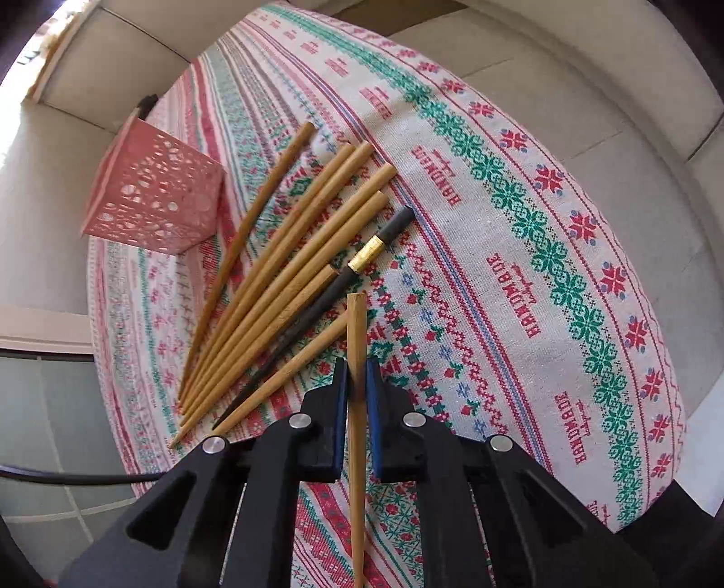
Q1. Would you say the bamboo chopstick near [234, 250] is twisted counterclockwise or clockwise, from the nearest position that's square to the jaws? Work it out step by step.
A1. Ends: upper [310, 123]; lower [181, 389]
Axis, lower to upper (right, down, forward): x=0.54, y=-0.82, z=-0.18
Fingers: x=-0.02, y=-0.24, z=0.97
Result: clockwise

